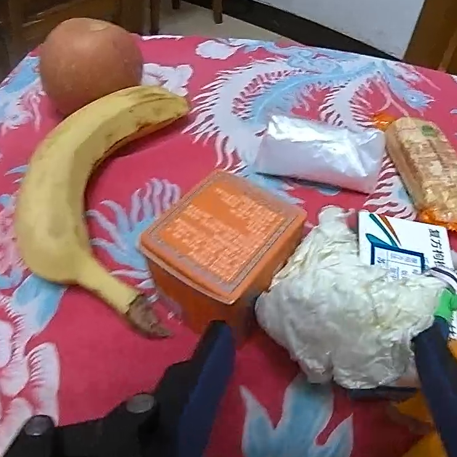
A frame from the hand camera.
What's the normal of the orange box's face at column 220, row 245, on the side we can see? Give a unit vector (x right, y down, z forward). x=-0.02, y=-0.60, z=-0.80
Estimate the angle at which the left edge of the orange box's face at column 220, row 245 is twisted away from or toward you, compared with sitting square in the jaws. Toward by 10 deg.
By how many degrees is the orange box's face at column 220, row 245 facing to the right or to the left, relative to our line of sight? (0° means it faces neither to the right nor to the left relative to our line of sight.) Left by 3 deg.
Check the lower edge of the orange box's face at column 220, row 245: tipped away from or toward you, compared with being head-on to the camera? Toward.
